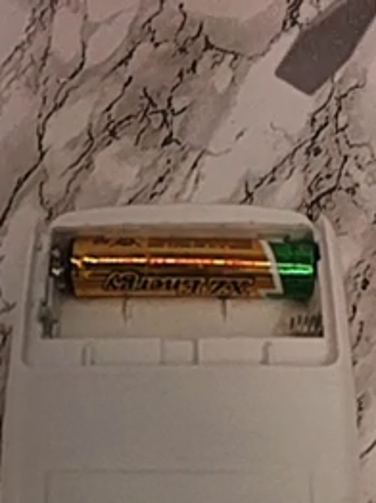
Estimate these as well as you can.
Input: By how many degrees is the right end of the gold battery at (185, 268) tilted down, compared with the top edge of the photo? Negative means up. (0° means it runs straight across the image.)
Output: 1
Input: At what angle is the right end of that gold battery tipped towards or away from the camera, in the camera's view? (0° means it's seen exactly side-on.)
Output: 2 degrees towards
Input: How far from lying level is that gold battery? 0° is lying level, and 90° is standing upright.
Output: 8 degrees
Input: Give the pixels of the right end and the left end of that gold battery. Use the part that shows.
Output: (316, 274) and (54, 267)
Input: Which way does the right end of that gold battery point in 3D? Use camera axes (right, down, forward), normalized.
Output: (1.00, 0.02, -0.03)
